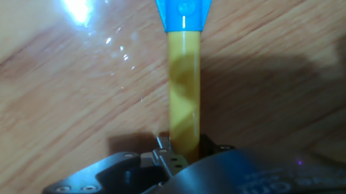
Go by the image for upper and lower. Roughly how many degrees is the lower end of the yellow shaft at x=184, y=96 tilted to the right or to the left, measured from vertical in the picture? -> 0 degrees
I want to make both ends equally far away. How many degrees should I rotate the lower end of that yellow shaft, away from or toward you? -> turn it 5 degrees toward me
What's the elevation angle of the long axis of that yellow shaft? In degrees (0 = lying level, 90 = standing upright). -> 7 degrees
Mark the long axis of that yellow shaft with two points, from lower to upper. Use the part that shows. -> x=184, y=163 and x=184, y=31
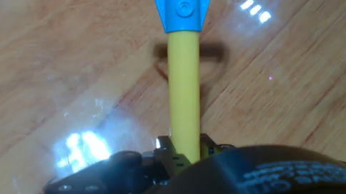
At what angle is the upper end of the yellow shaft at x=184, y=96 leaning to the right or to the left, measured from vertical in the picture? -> 1 degree to the left
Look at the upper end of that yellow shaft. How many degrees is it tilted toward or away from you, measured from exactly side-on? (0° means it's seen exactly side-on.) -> 1 degree away from me
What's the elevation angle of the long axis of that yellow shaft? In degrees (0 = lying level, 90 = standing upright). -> 16 degrees
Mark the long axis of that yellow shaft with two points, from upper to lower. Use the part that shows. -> x=183, y=31 and x=186, y=162
